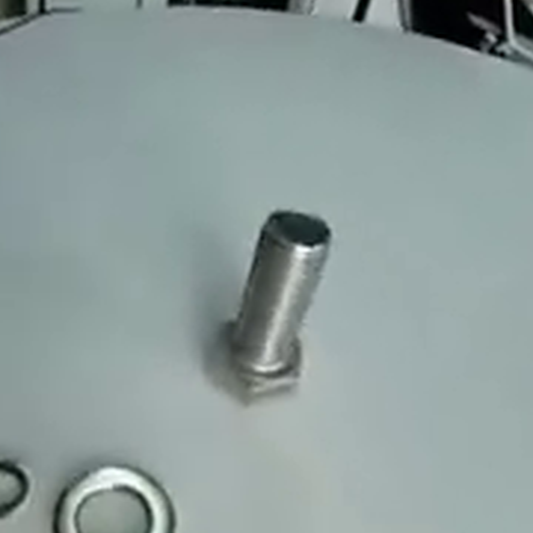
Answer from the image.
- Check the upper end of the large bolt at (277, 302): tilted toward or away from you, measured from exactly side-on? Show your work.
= Ends: upper (301, 212); lower (251, 392)
Axis, lower to upper (right, down, forward): x=0.18, y=-0.75, z=-0.64
Result: Toward me.
